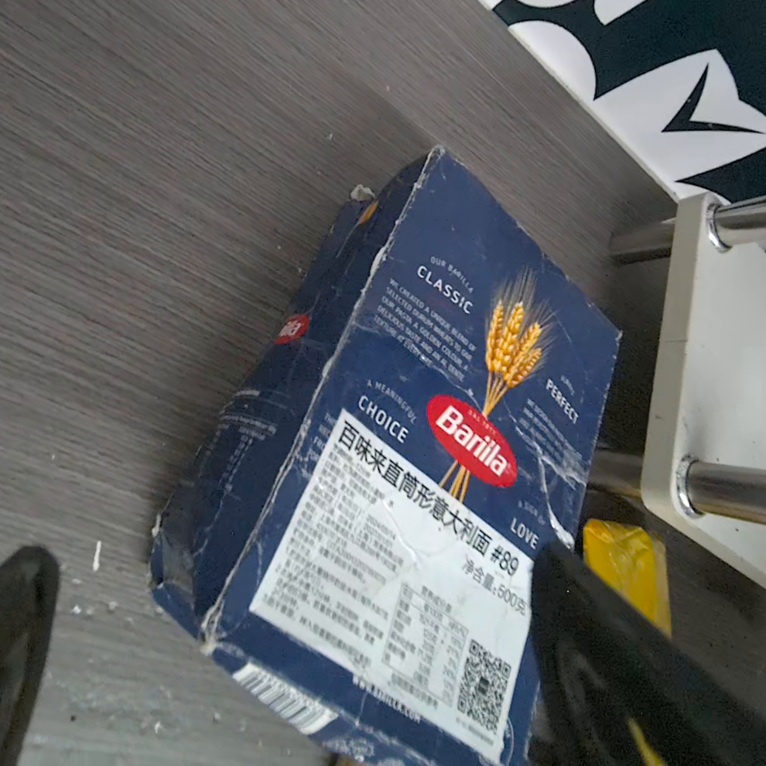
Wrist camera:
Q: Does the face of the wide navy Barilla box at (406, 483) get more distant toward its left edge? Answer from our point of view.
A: No
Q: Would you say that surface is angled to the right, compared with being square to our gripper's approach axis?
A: Yes
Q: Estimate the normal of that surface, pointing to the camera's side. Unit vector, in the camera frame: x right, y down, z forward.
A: (0.59, -0.03, -0.81)
